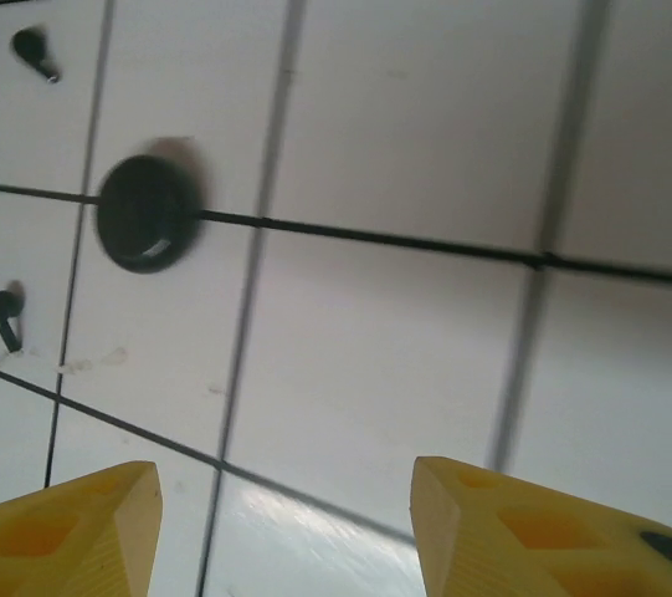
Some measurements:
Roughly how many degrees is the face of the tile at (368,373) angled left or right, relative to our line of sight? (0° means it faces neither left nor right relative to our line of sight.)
left by 16°
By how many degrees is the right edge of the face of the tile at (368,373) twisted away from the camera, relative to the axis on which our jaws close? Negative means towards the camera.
-26
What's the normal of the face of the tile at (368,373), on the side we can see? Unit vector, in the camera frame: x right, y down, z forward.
x=-0.34, y=-0.01, z=-0.94
